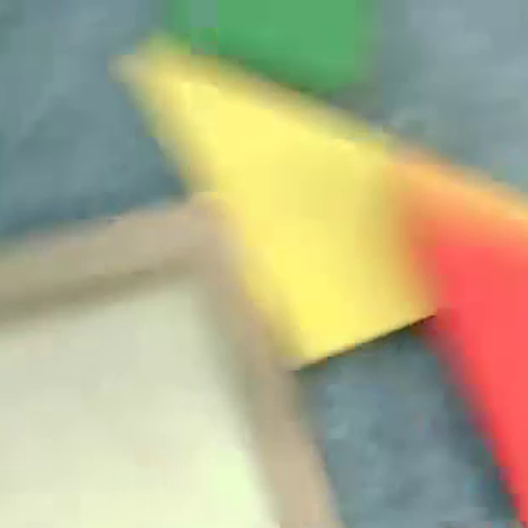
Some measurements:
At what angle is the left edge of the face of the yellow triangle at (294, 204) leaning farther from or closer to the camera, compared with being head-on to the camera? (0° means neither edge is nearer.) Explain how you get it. Normal (right, down, forward): [-0.23, 0.15, -0.96]
Result: 11 degrees farther
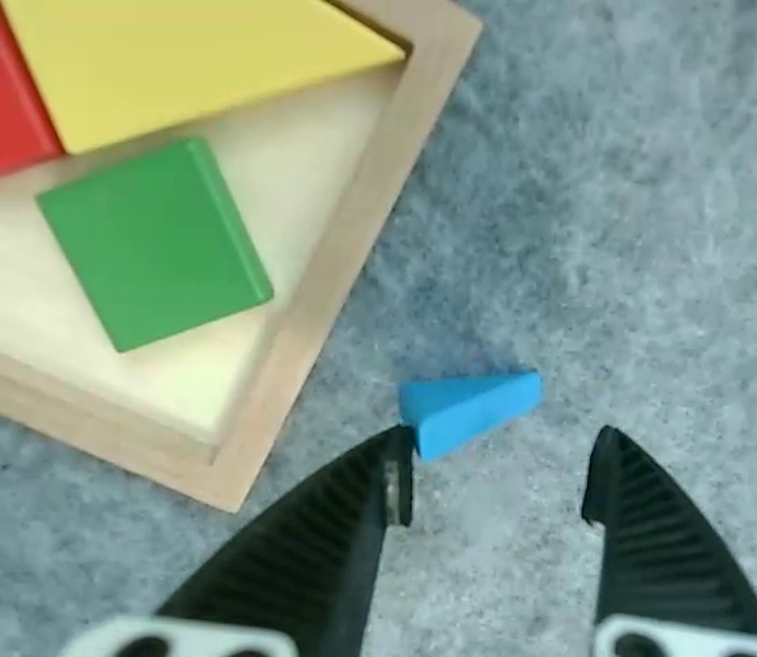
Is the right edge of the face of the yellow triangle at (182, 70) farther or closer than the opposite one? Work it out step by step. Normal (right, down, forward): [-0.07, 0.26, -0.96]
Result: closer
